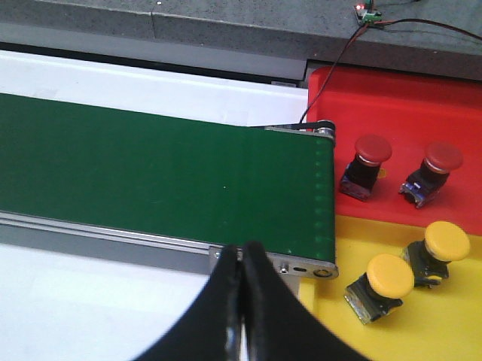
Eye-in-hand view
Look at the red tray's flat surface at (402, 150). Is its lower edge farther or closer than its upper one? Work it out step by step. Normal (right, down, forward): x=0.02, y=-0.61, z=-0.79
Result: Closer.
